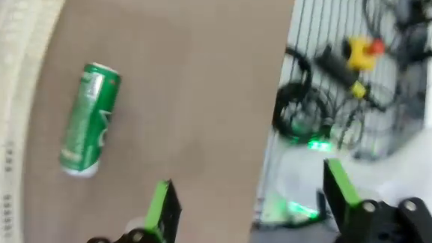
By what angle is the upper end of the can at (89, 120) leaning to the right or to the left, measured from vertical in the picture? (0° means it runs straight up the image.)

Right by 15°

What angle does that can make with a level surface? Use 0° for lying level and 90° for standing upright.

2°

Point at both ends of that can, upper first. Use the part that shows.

(106, 66) and (76, 176)

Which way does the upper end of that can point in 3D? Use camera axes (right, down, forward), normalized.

[0.28, -0.96, 0.02]

